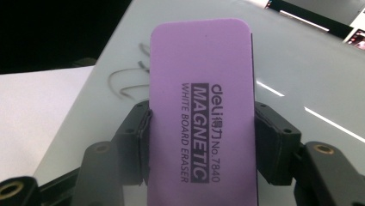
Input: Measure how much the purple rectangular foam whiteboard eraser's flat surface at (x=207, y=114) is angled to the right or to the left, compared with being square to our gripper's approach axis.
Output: Left by 10 deg
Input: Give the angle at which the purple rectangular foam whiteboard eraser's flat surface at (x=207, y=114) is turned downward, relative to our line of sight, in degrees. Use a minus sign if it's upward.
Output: -2
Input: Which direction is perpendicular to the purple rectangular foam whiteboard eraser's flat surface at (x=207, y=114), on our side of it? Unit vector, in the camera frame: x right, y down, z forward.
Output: x=-0.16, y=-0.09, z=-0.98
